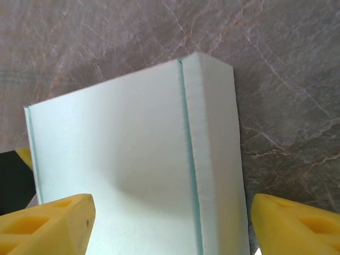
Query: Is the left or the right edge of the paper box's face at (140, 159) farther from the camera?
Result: Left
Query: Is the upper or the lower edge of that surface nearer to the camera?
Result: Upper
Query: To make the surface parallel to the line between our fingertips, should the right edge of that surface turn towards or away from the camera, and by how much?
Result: Turn it 35° away from the camera
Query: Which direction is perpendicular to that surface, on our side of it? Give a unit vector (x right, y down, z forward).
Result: (-0.58, 0.10, -0.81)
